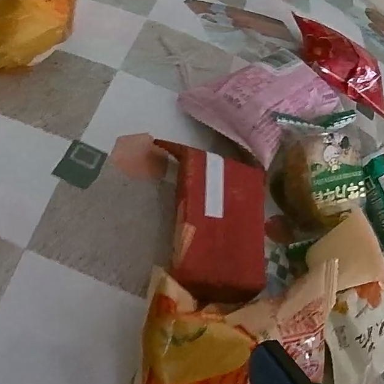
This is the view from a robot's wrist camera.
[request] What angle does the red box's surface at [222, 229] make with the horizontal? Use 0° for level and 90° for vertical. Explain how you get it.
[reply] Normal (right, down, forward): [0.33, -0.39, -0.86]
Up: [0.34, -0.43, -0.84]
Result: 3°
